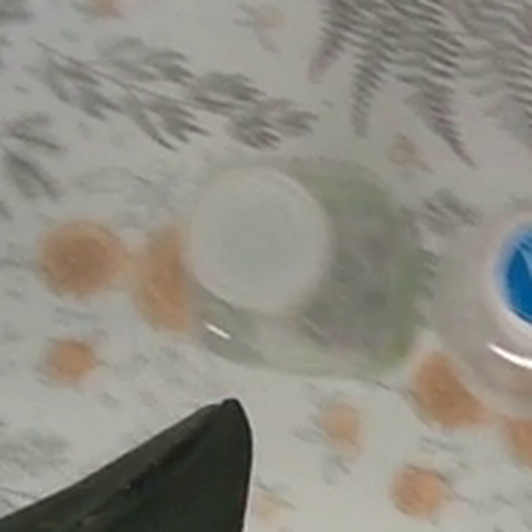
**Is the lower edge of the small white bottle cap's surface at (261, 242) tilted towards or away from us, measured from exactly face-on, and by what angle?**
1° towards us.

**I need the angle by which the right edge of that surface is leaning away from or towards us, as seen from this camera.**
13° towards us.

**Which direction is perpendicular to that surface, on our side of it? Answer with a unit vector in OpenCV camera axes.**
[-0.23, 0.00, -0.97]

